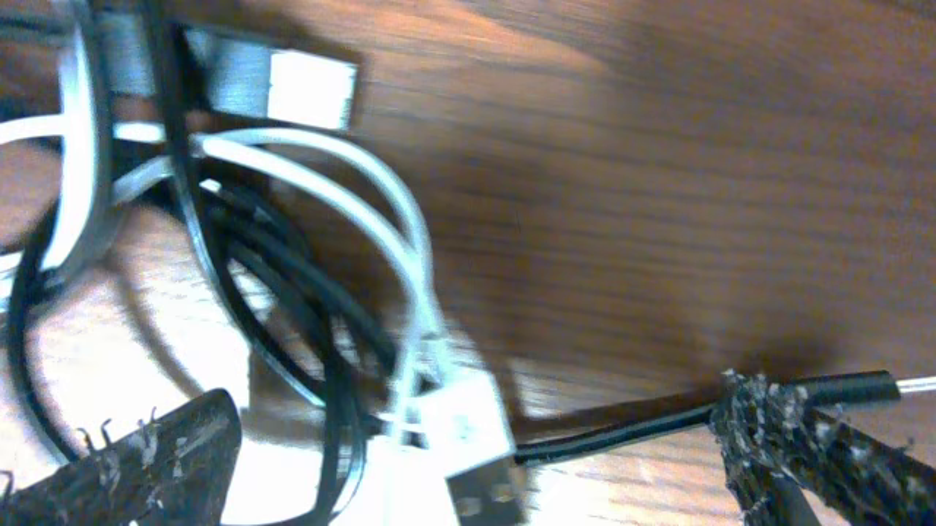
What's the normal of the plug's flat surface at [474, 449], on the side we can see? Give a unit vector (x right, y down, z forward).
[0.05, 0.02, -1.00]
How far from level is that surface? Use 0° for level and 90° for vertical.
11 degrees
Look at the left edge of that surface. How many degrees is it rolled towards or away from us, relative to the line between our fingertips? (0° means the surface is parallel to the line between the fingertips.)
3 degrees towards
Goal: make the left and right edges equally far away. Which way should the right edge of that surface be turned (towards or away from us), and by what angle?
turn it 4 degrees towards us
